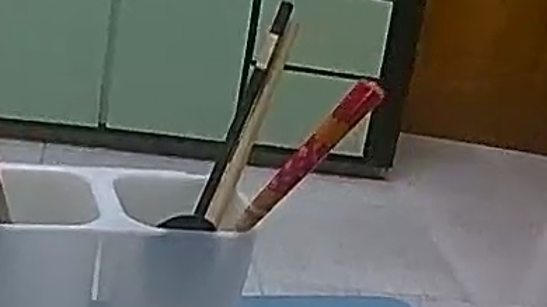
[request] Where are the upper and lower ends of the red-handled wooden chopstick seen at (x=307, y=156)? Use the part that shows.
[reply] (x=376, y=82) and (x=236, y=229)
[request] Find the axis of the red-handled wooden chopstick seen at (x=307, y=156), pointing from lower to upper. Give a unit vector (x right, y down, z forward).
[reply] x=0.61, y=-0.65, z=-0.45
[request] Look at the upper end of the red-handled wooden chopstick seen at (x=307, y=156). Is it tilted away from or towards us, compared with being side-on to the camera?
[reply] towards
